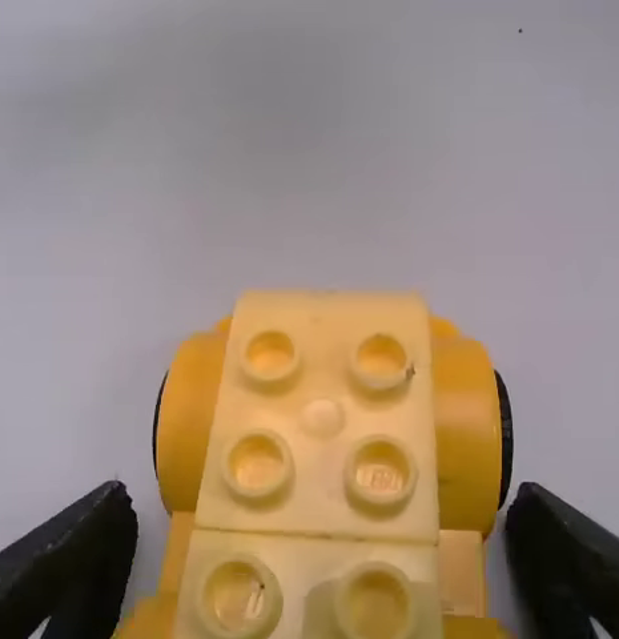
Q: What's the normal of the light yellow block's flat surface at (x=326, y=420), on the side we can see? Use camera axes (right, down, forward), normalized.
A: (-0.04, -0.55, -0.83)
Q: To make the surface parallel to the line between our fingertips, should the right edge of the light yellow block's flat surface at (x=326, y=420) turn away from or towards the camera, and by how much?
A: Turn it away from the camera by 1°.
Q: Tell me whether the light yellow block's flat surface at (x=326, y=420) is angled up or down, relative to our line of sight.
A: Up.
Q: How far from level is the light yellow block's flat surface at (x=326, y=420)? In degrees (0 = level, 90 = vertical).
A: 2°.
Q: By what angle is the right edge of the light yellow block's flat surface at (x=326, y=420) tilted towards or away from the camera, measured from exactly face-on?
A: Towards by 1°.
